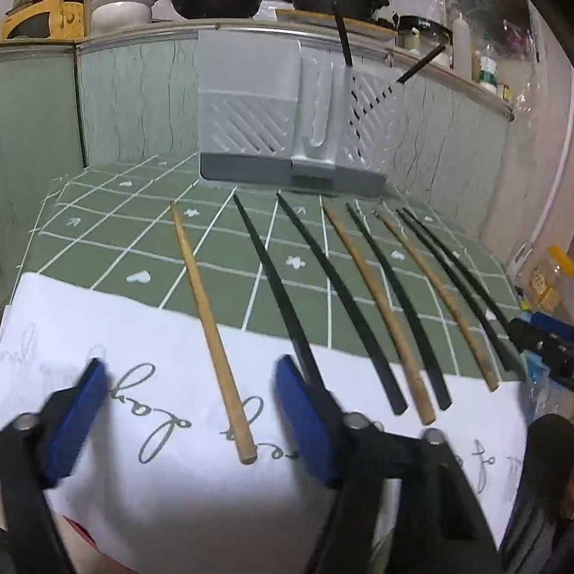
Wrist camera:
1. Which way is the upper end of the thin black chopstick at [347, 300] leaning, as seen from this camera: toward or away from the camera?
Away.
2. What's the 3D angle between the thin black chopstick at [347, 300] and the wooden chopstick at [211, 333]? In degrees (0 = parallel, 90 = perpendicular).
7°.
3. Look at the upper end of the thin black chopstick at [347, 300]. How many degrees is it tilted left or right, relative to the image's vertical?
30° left.
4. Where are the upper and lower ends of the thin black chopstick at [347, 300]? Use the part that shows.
[277, 194] and [402, 413]
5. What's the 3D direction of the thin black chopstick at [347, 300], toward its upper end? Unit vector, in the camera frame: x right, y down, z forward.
x=-0.29, y=-0.65, z=0.71
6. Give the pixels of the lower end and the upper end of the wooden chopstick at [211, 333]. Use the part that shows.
[250, 464] and [171, 202]
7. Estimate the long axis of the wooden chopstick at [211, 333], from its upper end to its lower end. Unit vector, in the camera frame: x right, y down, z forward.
x=0.41, y=0.63, z=-0.67
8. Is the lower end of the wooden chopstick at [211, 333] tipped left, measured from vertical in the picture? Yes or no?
No.
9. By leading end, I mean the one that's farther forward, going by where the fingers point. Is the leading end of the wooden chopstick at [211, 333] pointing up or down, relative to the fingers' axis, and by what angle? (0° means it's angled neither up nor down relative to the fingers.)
25° up.
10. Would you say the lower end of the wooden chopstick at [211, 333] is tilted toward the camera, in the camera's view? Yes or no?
Yes.
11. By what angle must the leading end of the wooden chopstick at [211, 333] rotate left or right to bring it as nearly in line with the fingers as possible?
Turn it 10° right.
